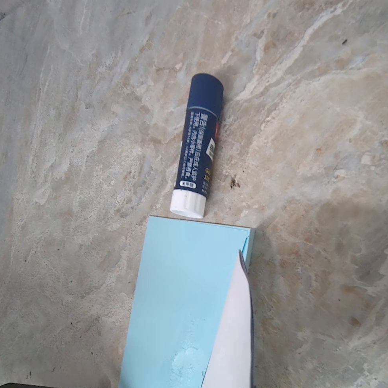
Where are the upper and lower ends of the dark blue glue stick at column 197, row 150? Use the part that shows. column 208, row 74 and column 187, row 217
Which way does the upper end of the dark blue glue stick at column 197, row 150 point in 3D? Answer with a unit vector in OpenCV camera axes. [0.17, -0.96, 0.21]
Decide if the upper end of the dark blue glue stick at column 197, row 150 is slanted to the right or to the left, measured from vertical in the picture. right
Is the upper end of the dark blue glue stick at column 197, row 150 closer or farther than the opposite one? farther
